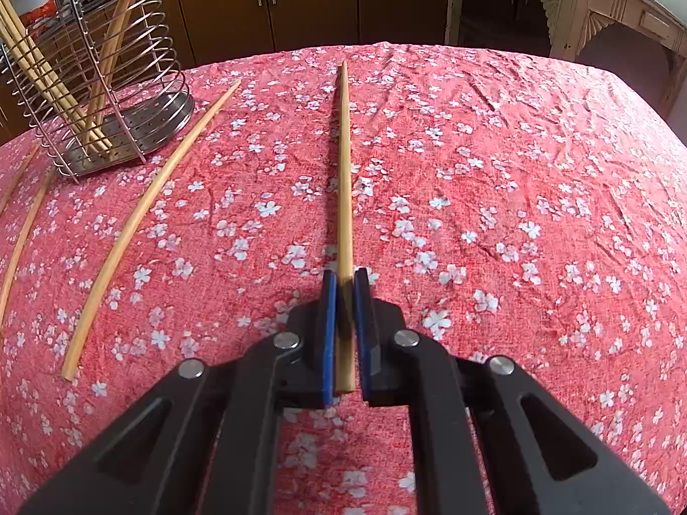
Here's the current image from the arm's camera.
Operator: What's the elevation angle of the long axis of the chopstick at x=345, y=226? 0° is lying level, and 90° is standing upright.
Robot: 0 deg.
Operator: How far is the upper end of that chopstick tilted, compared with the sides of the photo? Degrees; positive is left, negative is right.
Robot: 0
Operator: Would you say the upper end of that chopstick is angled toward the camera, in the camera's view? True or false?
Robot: False.
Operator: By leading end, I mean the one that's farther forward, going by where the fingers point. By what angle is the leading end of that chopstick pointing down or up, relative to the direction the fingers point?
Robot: 35 deg up.
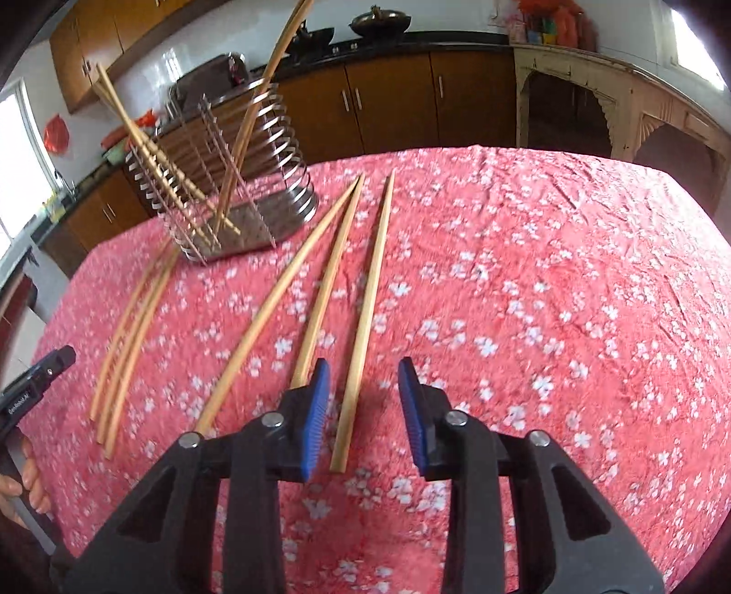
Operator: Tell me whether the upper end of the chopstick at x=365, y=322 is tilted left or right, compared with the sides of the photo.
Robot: Right.
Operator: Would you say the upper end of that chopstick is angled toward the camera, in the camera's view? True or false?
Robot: False.
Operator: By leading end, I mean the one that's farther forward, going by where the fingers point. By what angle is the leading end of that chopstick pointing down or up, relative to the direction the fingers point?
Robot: 37 deg up.
